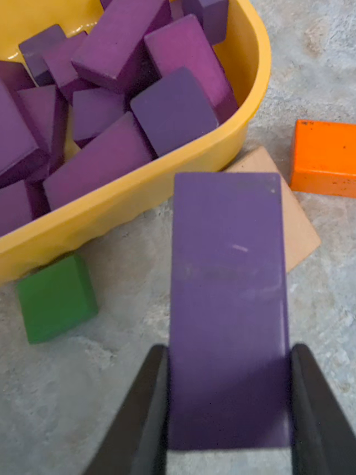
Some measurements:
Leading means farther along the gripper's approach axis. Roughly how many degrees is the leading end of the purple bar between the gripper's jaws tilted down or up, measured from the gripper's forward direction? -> Up by 46 degrees
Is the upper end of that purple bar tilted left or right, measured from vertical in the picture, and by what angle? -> 0 degrees
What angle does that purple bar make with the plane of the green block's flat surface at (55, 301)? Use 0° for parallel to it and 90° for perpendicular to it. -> 5 degrees
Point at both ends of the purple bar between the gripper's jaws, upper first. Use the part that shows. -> (227, 173) and (229, 449)
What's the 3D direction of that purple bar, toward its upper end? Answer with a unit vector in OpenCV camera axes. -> [0.02, -1.00, 0.09]
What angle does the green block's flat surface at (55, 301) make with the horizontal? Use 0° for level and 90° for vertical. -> 2 degrees
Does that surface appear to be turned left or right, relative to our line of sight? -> Left
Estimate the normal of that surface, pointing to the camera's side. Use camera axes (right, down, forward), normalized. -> [-0.16, -0.18, -0.97]
